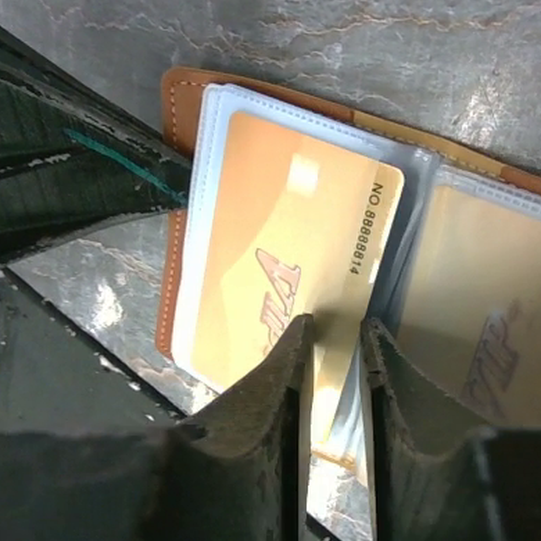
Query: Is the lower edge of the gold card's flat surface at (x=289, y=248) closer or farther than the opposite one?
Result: farther
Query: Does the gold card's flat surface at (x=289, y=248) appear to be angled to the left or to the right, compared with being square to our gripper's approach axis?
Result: left
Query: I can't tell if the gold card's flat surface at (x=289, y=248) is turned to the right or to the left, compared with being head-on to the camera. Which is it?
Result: left
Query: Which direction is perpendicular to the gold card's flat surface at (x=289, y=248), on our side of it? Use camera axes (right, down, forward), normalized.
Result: [-0.60, 0.24, -0.76]
